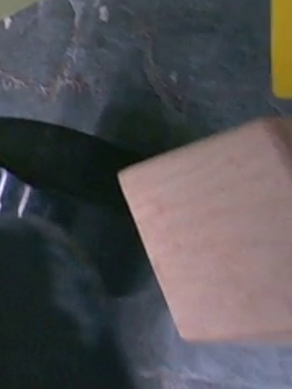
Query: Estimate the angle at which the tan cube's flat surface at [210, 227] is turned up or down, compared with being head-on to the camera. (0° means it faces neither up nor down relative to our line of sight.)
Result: 2° down.
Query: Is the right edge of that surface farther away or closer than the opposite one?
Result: Closer.
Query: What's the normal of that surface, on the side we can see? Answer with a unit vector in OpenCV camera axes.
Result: (-0.67, 0.01, -0.74)
